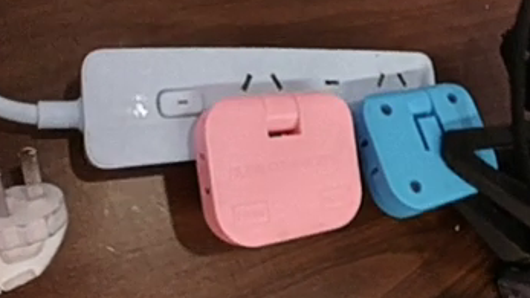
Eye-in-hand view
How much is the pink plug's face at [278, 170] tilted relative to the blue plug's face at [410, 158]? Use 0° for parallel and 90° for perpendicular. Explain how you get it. Normal (right, down, forward): (0.43, -0.12, -0.90)
Other normal: (0.28, -0.35, -0.89)
Result: 15 deg.
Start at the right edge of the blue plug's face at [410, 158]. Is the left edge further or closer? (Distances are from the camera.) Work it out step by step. Normal (right, down, forward): (0.28, -0.35, -0.89)
Result: Closer.
